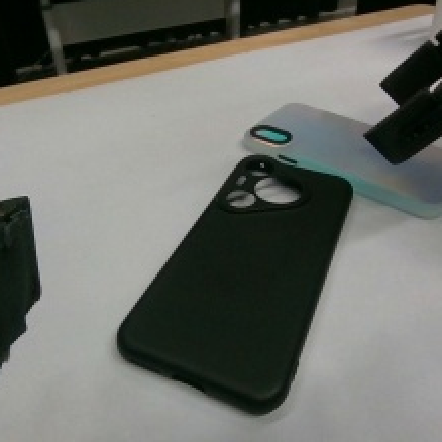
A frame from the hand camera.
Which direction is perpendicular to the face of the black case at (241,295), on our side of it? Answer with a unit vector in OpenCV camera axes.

(0.00, -0.76, -0.65)

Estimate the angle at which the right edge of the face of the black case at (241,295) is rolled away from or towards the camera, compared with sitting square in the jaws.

1 deg towards

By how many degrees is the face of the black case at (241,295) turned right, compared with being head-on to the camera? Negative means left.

3

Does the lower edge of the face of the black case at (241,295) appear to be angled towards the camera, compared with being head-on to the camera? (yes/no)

Yes

